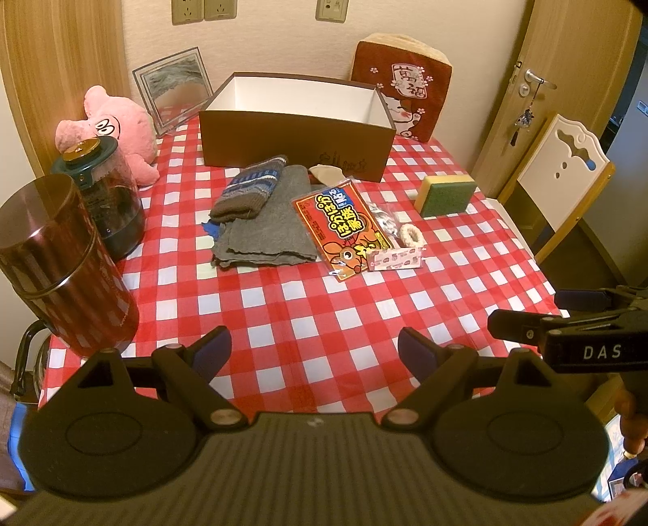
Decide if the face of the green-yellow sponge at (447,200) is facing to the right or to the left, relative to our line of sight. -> To the right
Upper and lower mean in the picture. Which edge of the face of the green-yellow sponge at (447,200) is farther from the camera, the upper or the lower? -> The lower edge
